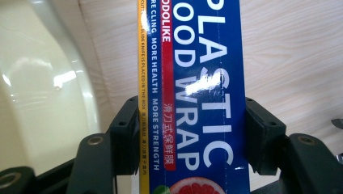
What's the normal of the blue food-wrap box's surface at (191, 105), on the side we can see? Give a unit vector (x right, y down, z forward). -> (0.06, -0.13, -0.99)
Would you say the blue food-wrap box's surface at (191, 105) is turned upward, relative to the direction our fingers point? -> yes
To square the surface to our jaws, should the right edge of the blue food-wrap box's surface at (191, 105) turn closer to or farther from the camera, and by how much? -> turn it 3° closer to the camera
